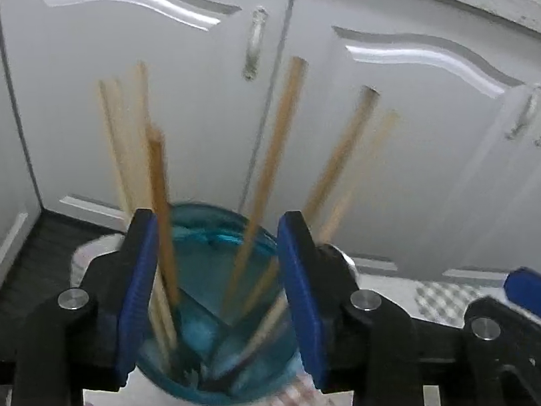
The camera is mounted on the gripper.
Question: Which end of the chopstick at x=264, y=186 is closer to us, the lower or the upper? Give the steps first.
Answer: Ends: lower x=223, y=313; upper x=301, y=58
Axis, upper to lower (right, down, forward): (-0.27, 0.87, 0.41)
Result: Upper

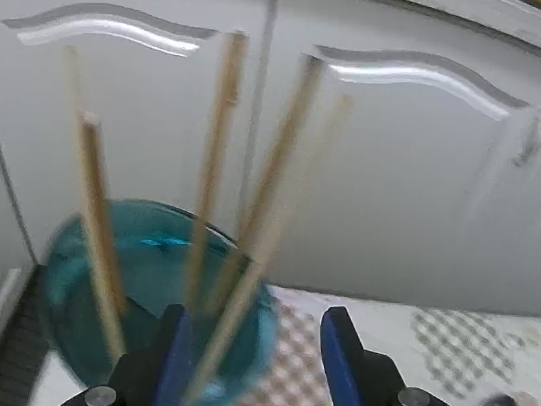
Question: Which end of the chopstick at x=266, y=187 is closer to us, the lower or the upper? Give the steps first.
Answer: Ends: lower x=211, y=314; upper x=320, y=59
Axis, upper to lower (right, down, forward): (-0.38, 0.86, 0.35)
Result: Upper

